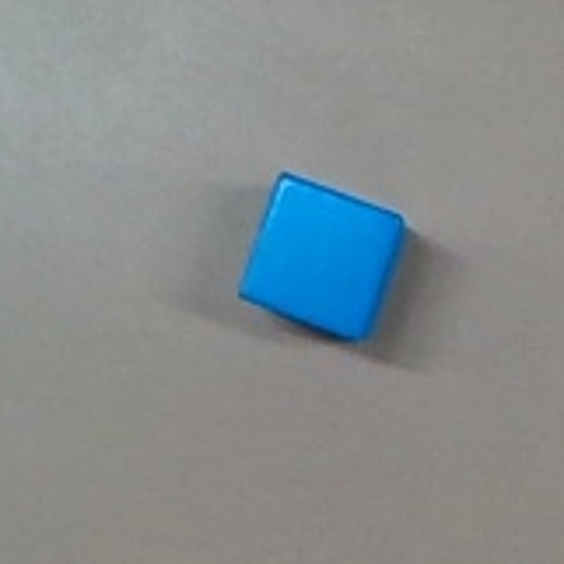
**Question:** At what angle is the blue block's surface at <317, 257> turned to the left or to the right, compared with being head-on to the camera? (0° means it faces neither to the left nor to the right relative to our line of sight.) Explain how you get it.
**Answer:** Normal (right, down, forward): x=-0.07, y=0.01, z=-1.00
Result: left by 3 deg

